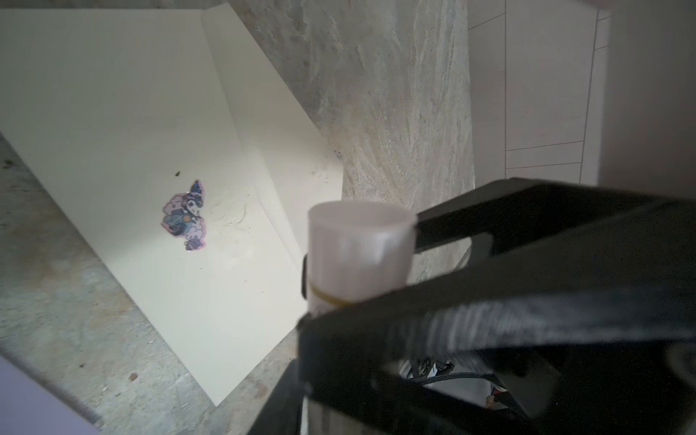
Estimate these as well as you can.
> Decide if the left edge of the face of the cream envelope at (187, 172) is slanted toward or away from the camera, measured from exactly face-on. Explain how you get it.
Normal (right, down, forward): (0.74, 0.03, -0.67)
Result: toward
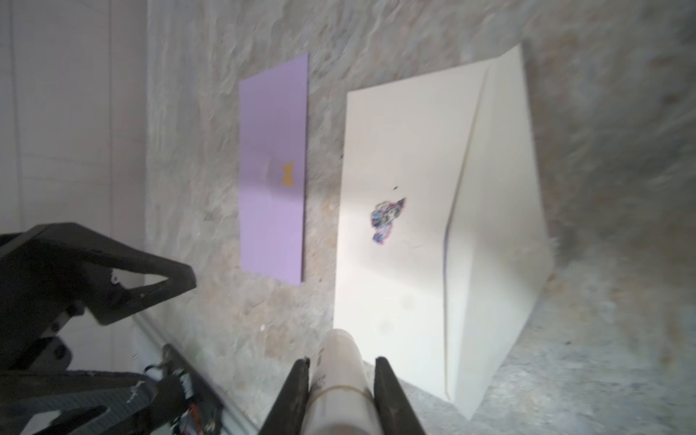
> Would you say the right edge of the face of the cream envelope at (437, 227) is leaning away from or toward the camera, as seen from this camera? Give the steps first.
Normal (right, down, forward): (-0.52, -0.01, -0.85)
Result: toward
